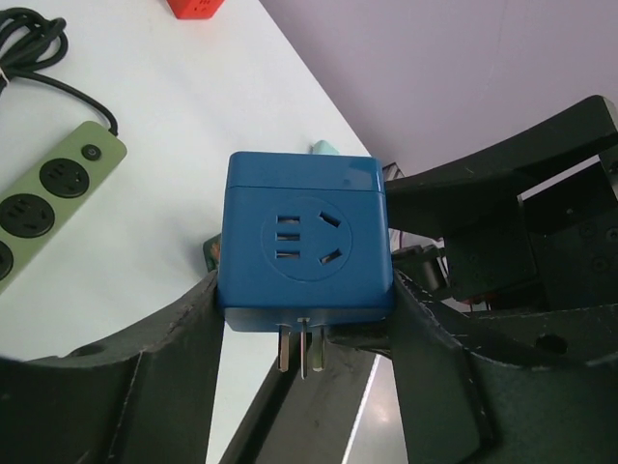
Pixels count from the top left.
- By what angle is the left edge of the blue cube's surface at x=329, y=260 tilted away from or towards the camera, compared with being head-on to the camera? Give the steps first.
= Normal (right, down, forward): (0.06, -0.39, -0.92)
Result: Towards by 6 deg.
